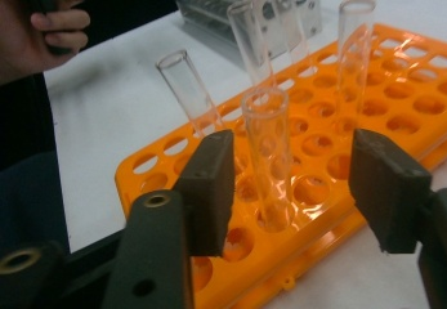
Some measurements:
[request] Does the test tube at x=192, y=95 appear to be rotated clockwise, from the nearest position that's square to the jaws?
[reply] no
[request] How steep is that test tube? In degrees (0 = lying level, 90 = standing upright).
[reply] 88 degrees
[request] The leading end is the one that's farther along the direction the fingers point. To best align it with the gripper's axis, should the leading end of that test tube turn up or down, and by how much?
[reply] turn it 59 degrees up
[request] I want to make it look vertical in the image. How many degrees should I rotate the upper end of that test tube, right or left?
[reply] turn it 29 degrees right
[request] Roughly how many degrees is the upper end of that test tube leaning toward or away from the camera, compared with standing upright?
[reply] 0 degrees
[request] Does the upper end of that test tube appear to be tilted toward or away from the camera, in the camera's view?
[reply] toward
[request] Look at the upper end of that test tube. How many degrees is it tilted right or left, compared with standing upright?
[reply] 2 degrees left
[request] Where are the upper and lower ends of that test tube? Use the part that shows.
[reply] x=169, y=54 and x=213, y=133
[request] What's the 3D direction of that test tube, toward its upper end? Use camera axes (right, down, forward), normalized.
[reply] x=-0.36, y=-0.64, z=-0.68
